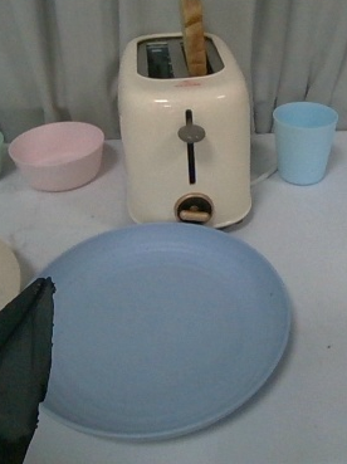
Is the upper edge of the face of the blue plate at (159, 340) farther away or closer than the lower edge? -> Farther away.
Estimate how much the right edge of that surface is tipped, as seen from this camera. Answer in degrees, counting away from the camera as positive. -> -7
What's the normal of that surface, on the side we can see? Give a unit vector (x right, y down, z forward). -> (-0.07, -0.78, -0.62)
